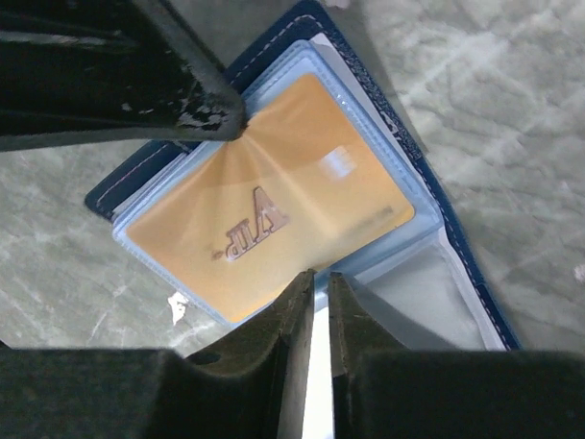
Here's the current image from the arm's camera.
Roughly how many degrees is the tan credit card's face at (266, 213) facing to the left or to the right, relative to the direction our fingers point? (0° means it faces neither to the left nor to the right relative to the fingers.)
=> To the left by 8 degrees
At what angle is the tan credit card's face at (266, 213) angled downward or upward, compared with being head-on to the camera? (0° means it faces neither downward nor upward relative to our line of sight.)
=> Downward by 23 degrees
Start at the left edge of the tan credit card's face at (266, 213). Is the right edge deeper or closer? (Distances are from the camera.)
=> Closer
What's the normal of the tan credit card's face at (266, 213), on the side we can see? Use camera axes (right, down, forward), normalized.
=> (-0.23, 0.38, -0.89)
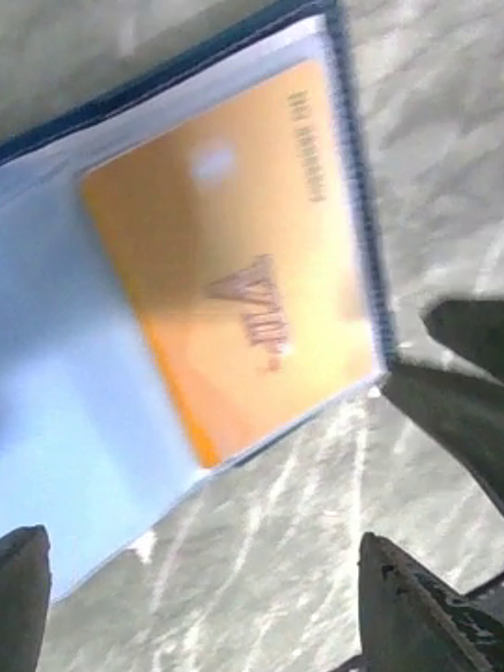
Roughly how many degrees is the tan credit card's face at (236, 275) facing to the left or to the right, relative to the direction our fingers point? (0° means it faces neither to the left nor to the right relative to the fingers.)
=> To the right by 33 degrees
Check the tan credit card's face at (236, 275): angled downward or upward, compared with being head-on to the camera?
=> Downward
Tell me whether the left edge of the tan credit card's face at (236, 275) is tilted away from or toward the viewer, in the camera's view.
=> Toward the viewer
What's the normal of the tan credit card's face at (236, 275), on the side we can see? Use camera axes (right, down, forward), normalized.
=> (0.54, 0.43, -0.72)
